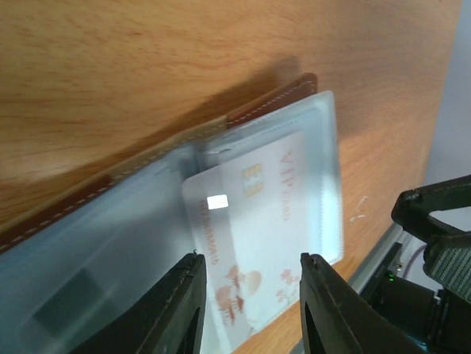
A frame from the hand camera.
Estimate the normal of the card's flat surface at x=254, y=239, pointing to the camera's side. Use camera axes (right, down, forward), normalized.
(0.59, 0.30, -0.75)
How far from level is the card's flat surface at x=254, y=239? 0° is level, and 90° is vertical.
12 degrees.
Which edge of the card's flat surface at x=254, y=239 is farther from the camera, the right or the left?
The right edge.
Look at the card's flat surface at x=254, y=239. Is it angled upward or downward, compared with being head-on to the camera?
Downward.
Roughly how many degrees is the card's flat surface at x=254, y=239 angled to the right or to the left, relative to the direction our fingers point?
To the right by 40 degrees.
